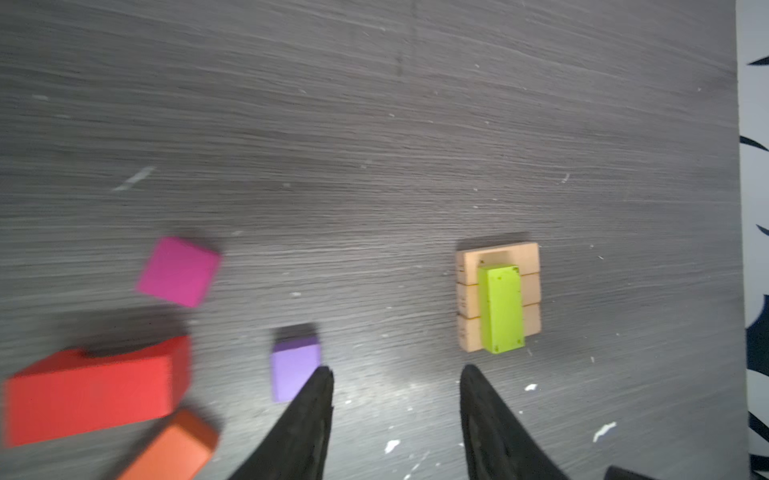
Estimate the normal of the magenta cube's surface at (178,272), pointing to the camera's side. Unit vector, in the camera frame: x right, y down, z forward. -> x=0.27, y=0.01, z=-0.96
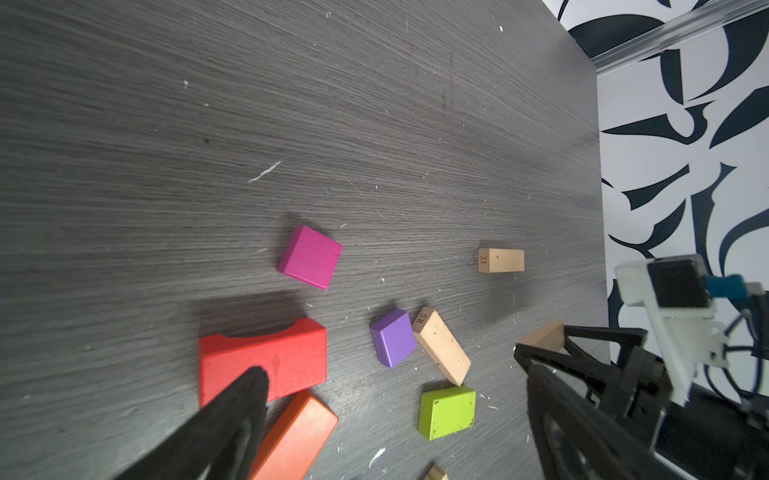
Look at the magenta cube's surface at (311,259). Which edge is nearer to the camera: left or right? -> Left
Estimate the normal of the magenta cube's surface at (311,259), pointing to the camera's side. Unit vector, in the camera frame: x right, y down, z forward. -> x=0.57, y=-0.02, z=-0.82
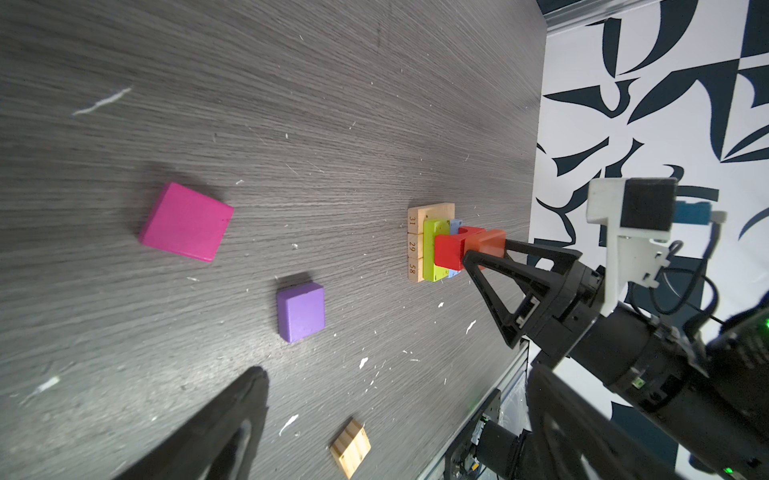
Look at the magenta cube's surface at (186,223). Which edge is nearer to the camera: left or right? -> Left
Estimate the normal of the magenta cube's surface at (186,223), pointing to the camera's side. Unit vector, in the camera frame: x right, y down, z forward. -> x=0.72, y=0.12, z=-0.69
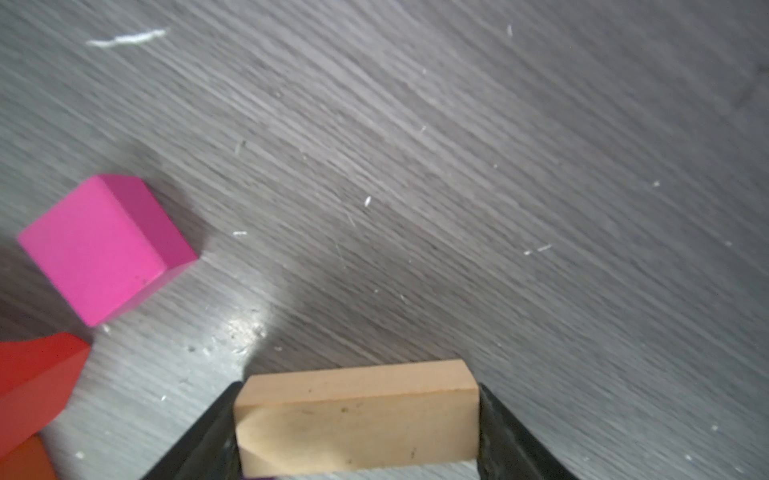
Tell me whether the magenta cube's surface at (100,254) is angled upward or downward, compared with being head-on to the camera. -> Down
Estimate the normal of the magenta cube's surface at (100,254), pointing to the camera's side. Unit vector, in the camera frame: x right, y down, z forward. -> x=0.05, y=0.13, z=-0.99
